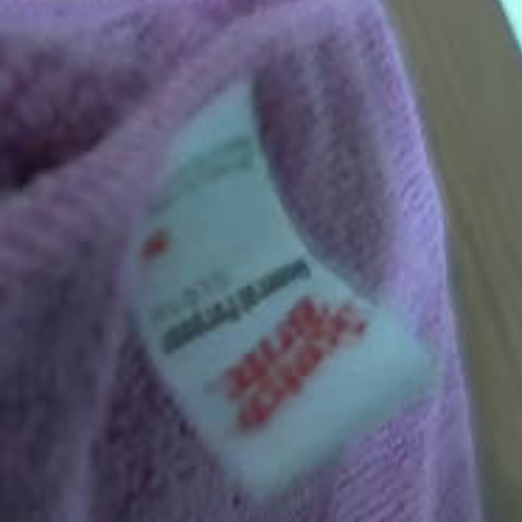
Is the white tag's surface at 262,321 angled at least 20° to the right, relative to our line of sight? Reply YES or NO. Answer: YES
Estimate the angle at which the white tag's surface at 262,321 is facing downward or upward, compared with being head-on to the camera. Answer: Up by 7°
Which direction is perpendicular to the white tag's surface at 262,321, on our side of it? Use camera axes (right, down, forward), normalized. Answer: x=0.63, y=-0.15, z=-0.76
